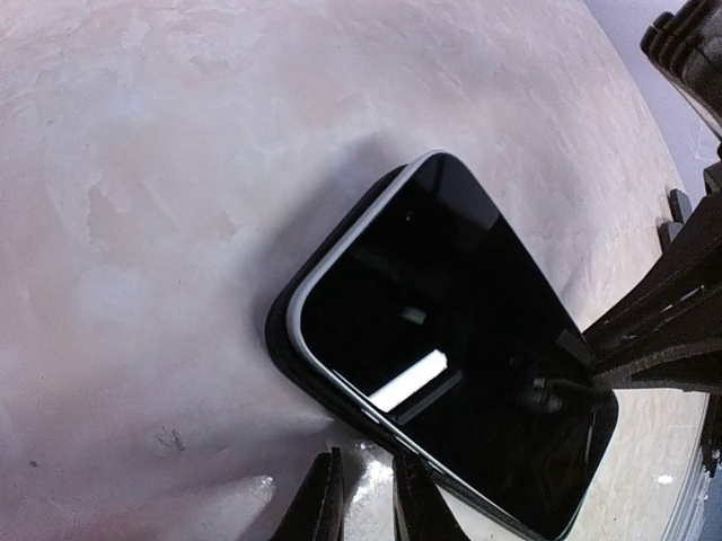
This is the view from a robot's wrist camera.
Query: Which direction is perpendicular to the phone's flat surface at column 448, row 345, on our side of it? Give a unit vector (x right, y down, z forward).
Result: [0.49, -0.17, -0.85]
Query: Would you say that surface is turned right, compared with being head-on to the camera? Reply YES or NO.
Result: YES
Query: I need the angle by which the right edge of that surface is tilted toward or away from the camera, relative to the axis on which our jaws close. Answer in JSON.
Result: {"direction": "away", "degrees": 30}
